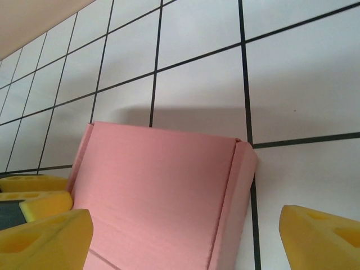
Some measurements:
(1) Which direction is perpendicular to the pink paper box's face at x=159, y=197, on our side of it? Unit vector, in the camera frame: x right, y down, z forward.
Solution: (-0.50, -0.30, -0.81)
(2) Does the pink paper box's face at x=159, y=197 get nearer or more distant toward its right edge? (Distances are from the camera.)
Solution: nearer
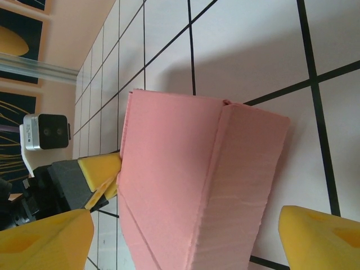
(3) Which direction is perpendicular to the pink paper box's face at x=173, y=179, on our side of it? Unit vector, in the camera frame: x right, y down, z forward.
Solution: (-0.87, -0.09, -0.49)
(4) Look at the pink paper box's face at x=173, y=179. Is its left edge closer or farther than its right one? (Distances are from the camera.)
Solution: farther
